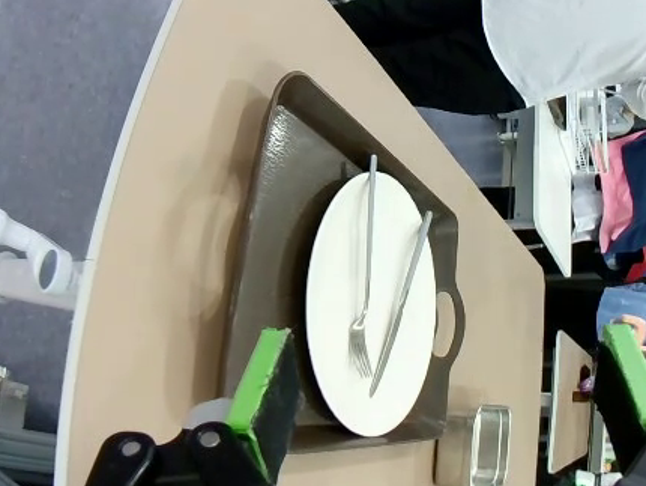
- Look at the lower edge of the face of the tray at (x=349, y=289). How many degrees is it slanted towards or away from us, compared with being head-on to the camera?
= towards by 1 degree
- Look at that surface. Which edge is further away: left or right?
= right
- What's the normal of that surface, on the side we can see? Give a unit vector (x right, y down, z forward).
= (0.78, -0.05, -0.62)
